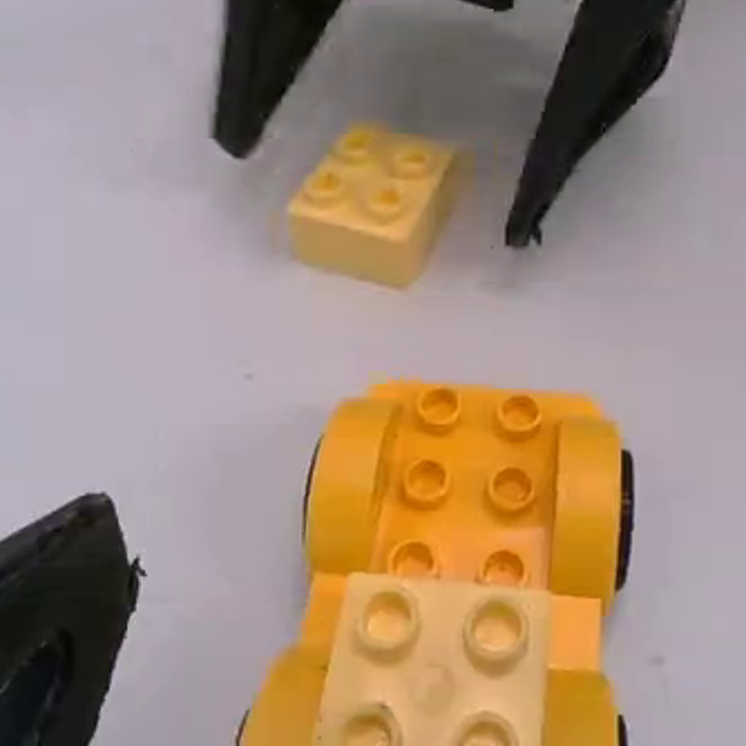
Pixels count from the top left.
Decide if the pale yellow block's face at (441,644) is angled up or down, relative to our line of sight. up
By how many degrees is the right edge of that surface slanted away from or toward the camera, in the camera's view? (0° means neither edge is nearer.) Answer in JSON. {"direction": "toward", "degrees": 4}
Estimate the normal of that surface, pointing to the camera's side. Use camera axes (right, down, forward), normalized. x=-0.12, y=-0.57, z=-0.82
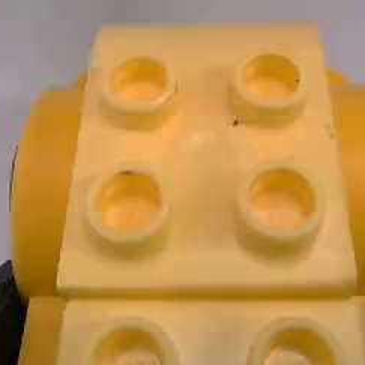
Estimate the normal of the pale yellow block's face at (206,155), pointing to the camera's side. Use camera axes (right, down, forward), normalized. x=-0.04, y=-0.41, z=-0.91
